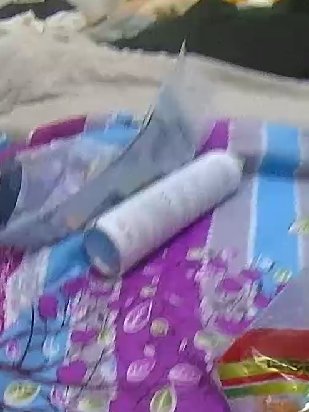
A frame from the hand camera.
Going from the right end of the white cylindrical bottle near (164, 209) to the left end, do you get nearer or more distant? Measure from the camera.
nearer
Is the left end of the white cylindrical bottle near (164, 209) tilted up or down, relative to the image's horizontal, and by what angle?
down by 35 deg
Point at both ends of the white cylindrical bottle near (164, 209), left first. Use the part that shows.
(91, 263) and (240, 159)
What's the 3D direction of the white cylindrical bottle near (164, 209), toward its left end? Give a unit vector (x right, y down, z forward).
x=-0.66, y=0.42, z=-0.63
